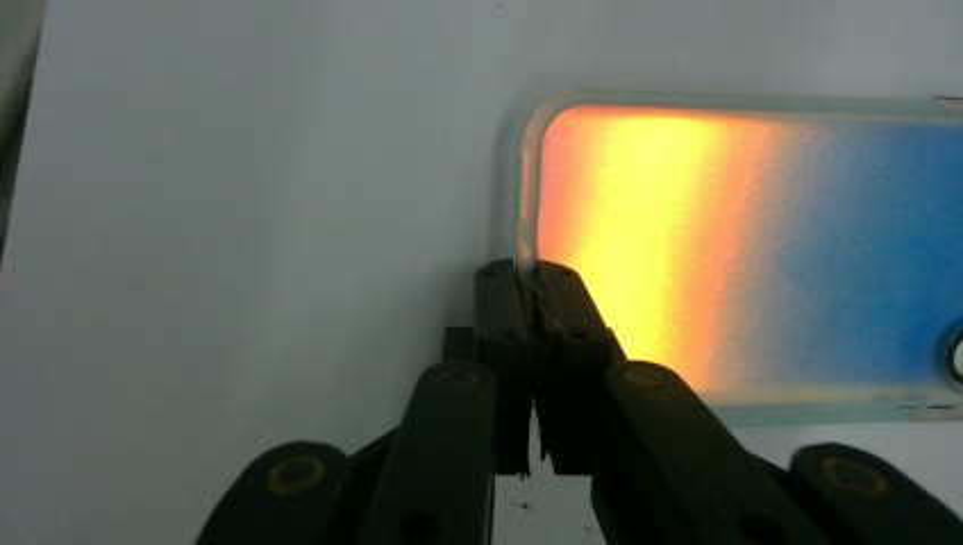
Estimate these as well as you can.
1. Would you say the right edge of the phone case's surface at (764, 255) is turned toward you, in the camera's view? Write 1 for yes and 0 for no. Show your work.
Normal (right, down, forward): x=0.12, y=0.21, z=-0.97
Result: 0
